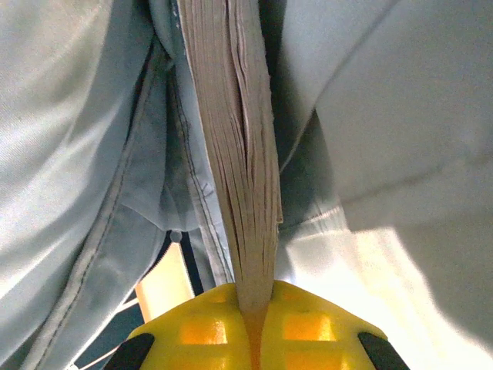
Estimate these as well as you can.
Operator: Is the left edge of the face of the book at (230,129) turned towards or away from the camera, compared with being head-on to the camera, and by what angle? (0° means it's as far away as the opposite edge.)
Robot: 0 deg
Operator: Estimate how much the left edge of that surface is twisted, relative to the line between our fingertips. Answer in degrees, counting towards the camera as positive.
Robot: 3
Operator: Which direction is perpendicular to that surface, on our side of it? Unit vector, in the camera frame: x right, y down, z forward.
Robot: [0.05, -0.01, -1.00]
